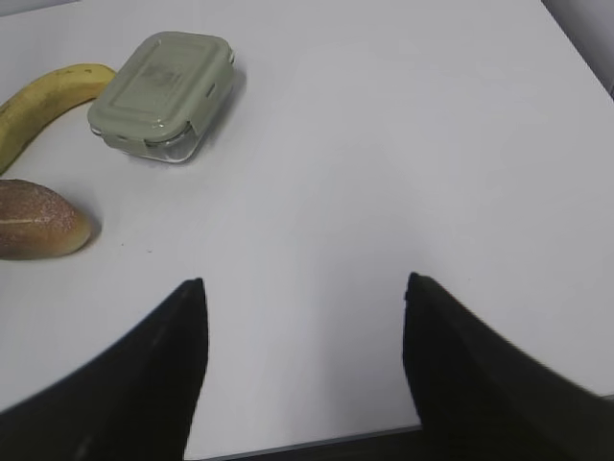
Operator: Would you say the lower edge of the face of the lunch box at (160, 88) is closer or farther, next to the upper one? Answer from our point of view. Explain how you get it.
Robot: Normal (right, down, forward): x=-0.14, y=-0.51, z=-0.85
Result: Closer.
